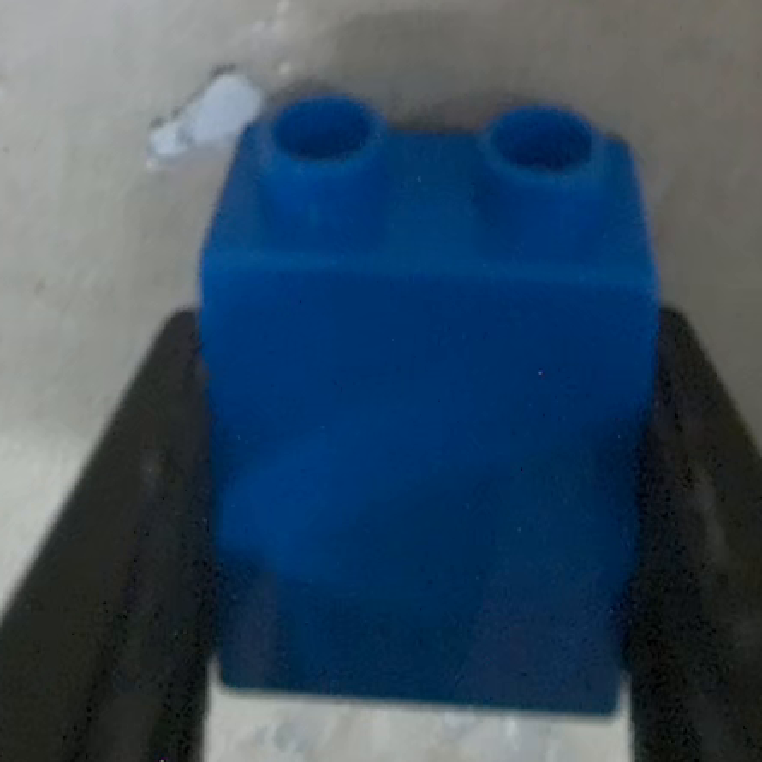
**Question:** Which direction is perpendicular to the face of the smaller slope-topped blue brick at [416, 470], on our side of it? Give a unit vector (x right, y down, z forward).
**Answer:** (-0.07, 0.64, -0.76)

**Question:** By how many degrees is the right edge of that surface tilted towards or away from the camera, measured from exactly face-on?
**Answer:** 4 degrees towards.

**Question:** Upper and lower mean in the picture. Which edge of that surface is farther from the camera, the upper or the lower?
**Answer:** Lower.

